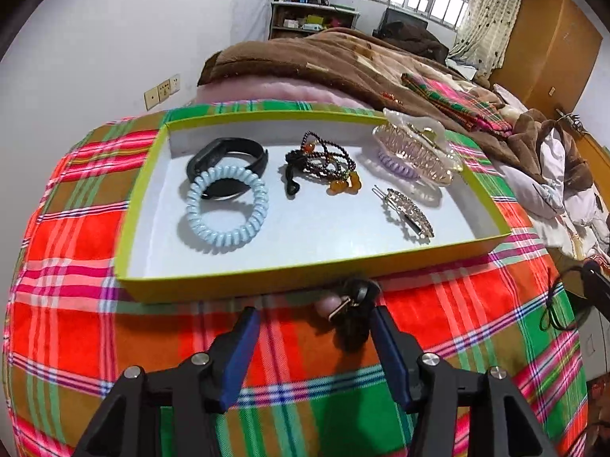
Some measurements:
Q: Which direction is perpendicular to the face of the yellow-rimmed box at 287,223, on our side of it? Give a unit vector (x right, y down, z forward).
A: [0.13, -0.60, -0.79]
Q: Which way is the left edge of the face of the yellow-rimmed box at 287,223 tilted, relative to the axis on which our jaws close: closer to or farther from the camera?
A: Closer.
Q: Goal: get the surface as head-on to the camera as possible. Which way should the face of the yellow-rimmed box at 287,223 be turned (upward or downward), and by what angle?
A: Turn it down by 38°.
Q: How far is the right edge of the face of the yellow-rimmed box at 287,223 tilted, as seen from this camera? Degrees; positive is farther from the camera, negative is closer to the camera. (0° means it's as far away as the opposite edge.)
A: 5
